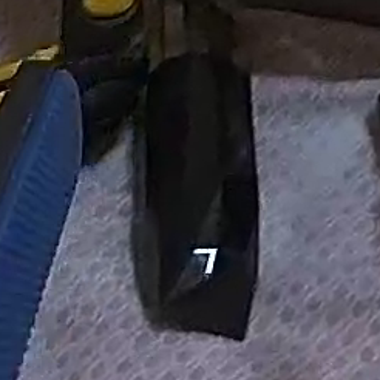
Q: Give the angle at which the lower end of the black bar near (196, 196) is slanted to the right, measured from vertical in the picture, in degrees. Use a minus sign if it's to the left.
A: 0
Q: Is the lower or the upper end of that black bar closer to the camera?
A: lower
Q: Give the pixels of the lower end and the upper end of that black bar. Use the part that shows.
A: (196, 341) and (197, 50)
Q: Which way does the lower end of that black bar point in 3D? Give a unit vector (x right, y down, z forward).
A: x=-0.01, y=0.89, z=-0.45
